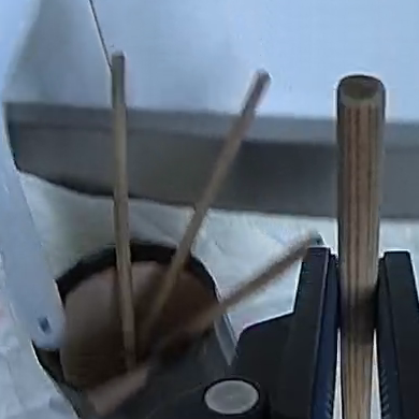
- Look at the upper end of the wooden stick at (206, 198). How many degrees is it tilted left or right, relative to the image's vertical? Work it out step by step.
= Ends: upper (267, 73); lower (148, 325)
Result: 25 degrees right
